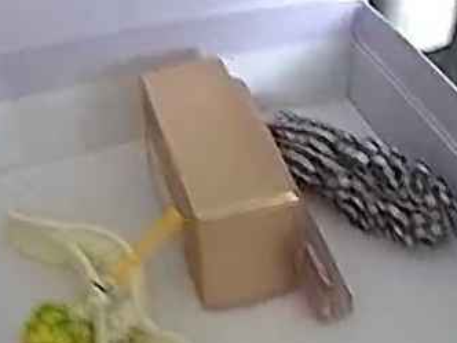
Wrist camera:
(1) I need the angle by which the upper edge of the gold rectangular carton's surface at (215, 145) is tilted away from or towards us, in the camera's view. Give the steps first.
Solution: Normal (right, down, forward): [-0.02, -0.79, -0.62]
Result: 54° away.
